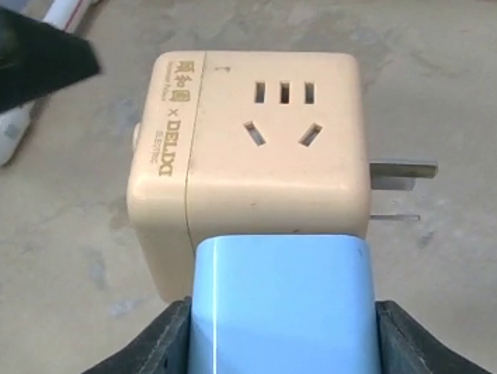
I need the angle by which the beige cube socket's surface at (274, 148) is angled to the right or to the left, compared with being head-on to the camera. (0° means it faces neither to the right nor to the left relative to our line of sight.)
1° left.
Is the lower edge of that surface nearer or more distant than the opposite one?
Nearer.
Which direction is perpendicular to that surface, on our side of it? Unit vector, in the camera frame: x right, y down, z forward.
x=-0.05, y=-0.59, z=-0.80
